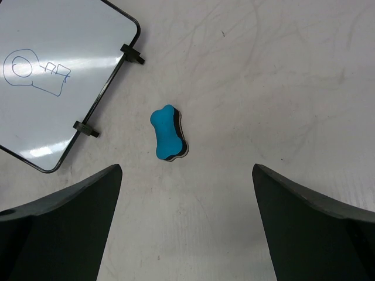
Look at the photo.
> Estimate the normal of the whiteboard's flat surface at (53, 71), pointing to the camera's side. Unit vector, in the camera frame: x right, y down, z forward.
[0.08, 0.04, -1.00]
